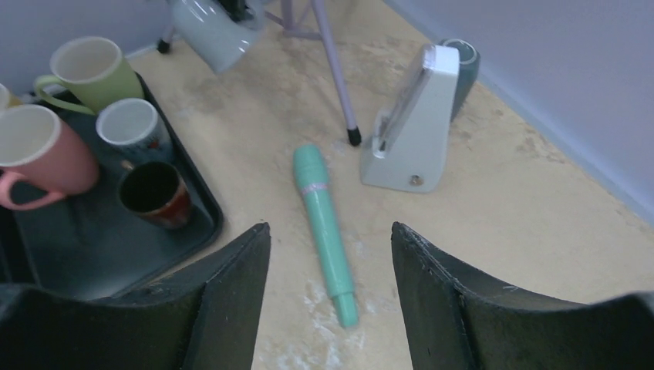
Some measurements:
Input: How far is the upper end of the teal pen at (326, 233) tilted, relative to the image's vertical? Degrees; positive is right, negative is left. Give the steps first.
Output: Ends: upper (303, 145); lower (350, 326)
Result: -14
